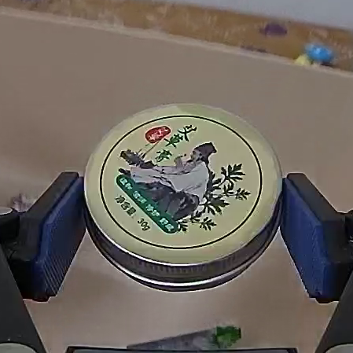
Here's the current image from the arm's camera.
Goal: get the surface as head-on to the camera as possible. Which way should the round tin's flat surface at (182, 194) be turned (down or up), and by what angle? turn it down by 26°
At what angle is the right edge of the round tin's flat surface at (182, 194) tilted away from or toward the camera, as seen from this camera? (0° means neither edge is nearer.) toward the camera by 4°
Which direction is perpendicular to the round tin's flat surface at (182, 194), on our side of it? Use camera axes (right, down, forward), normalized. (-0.06, -0.47, -0.88)
